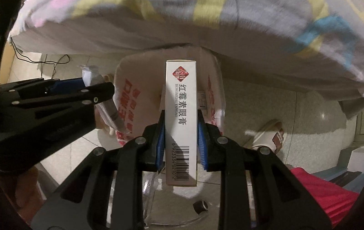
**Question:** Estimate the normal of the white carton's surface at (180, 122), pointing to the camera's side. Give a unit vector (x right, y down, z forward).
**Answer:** (0.00, -0.01, -1.00)

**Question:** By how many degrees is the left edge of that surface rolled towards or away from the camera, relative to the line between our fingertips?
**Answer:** 0 degrees

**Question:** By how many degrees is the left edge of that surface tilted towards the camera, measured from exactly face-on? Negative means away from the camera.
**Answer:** -1

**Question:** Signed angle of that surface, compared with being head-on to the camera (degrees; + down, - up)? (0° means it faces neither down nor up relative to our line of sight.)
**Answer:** 3

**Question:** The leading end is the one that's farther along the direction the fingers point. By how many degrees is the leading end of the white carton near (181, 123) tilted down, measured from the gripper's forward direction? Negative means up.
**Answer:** -61

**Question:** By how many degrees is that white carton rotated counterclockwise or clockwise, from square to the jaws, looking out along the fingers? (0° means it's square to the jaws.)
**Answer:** 0 degrees

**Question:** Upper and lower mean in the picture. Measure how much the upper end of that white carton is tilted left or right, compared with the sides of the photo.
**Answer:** 0 degrees

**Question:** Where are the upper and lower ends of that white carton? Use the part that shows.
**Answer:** (181, 60) and (181, 186)

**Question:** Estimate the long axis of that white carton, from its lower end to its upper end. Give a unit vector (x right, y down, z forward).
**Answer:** (0.00, -1.00, 0.00)

